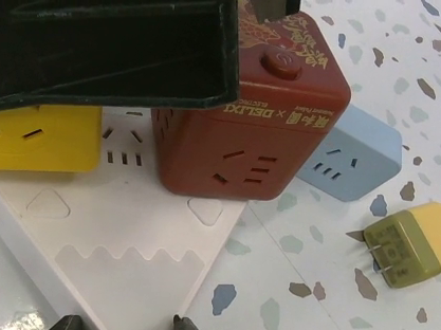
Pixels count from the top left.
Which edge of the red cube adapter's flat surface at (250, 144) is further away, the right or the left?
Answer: Right.
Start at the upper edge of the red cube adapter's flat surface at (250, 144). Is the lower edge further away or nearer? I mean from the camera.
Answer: Further away.
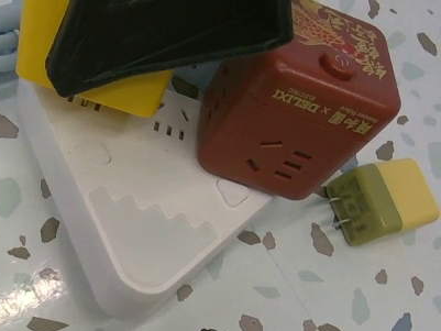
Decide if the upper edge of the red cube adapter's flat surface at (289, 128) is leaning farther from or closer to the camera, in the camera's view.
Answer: Closer.
